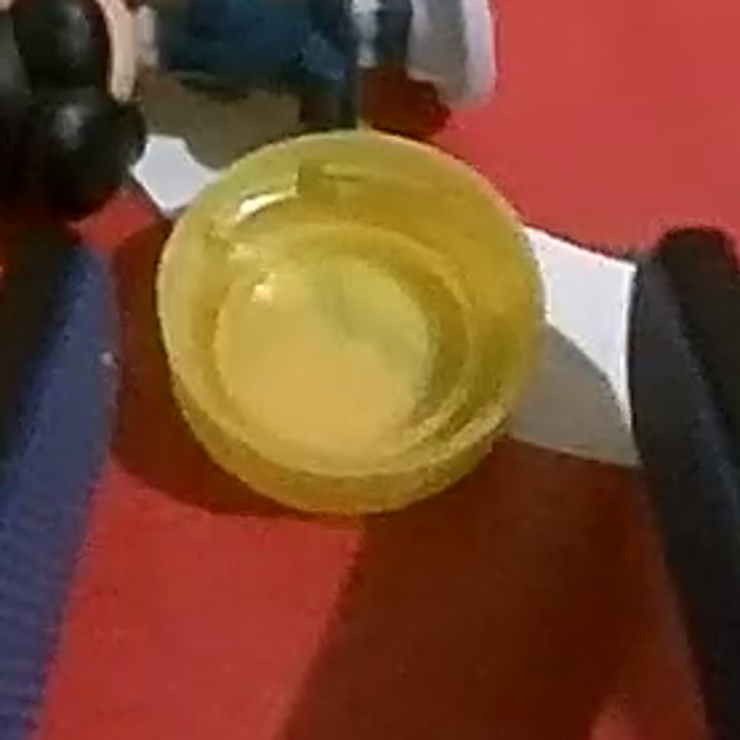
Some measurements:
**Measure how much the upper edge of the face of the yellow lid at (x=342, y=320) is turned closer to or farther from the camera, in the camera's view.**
farther by 6 deg

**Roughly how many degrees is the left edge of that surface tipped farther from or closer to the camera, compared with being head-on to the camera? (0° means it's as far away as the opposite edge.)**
closer by 6 deg

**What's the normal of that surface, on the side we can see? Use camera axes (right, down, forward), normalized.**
(0.12, -0.07, -0.99)

